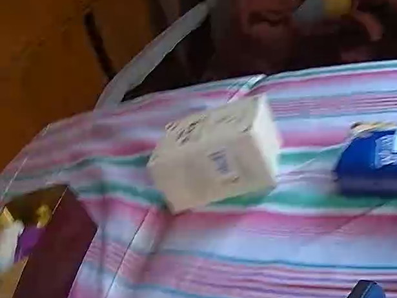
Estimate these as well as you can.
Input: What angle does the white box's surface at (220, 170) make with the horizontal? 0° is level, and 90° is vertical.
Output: 87 deg.
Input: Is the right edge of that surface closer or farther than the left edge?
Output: Closer.
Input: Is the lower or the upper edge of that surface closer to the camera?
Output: The upper edge.
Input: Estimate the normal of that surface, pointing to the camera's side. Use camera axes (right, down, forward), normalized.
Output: [-0.26, 0.57, -0.78]
